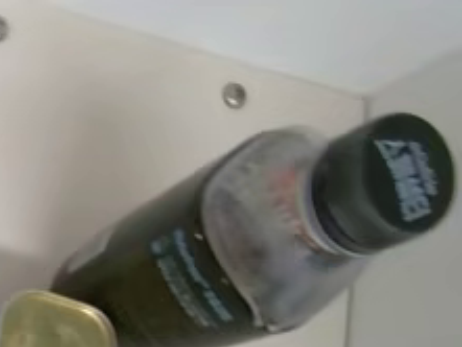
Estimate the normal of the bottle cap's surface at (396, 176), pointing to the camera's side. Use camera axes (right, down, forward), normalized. (0.60, -0.32, -0.73)
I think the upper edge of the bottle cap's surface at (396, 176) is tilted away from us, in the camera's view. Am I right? yes
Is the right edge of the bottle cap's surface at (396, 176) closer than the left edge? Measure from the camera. no
